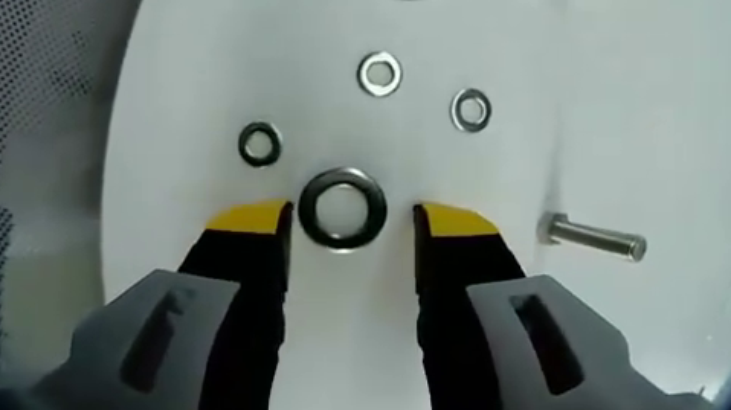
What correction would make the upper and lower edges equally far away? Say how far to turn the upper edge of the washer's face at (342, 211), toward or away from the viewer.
turn it away from the viewer by 10°
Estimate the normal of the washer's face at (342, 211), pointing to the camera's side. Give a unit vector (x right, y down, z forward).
(0.05, 0.15, -0.99)
